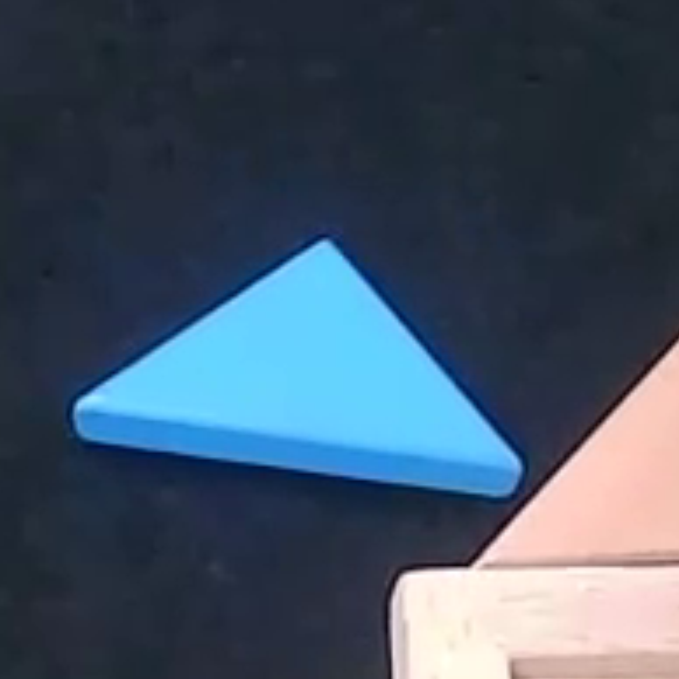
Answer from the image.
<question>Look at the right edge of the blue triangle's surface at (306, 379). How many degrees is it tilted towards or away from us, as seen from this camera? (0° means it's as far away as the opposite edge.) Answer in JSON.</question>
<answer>{"direction": "away", "degrees": 4}</answer>
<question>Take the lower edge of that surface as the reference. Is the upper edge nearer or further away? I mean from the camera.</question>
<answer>Further away.</answer>
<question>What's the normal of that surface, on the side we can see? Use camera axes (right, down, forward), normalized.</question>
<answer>(0.08, -0.47, -0.88)</answer>
